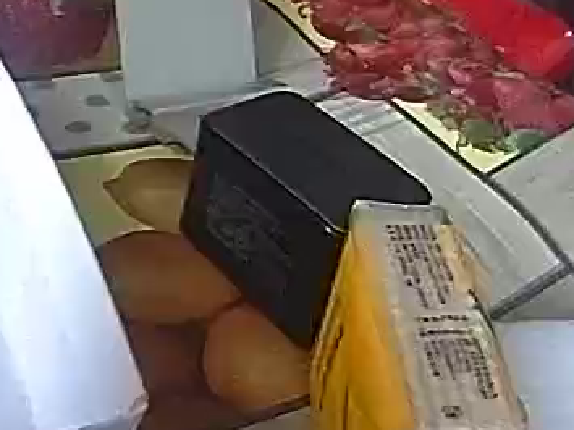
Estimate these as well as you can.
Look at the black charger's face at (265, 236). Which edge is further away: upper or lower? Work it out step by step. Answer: Normal (right, down, forward): [-0.70, 0.23, -0.68]
Result: Lower.
